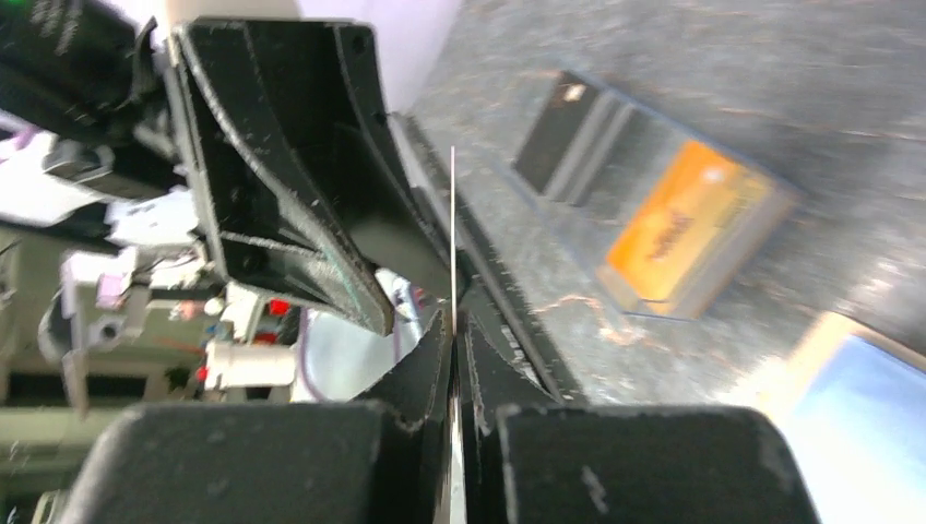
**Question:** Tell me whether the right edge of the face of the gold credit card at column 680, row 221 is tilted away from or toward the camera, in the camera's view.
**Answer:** toward

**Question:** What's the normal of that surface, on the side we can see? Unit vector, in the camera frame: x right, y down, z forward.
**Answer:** x=-0.83, y=-0.24, z=-0.50

